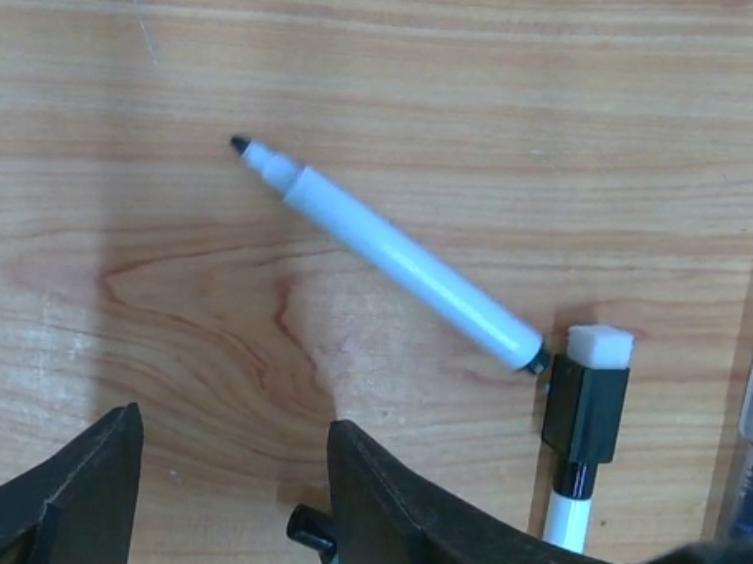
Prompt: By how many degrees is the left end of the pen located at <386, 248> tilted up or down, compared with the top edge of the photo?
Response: 36° up.

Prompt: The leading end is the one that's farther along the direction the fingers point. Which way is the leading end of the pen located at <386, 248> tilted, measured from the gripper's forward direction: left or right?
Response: Left.

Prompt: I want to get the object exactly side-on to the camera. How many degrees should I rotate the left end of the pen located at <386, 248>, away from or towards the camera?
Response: Turn it 15° away from the camera.

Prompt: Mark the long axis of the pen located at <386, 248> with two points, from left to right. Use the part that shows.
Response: <231, 138> and <547, 365>

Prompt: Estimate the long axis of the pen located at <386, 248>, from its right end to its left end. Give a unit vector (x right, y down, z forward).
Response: (-0.78, -0.57, -0.26)

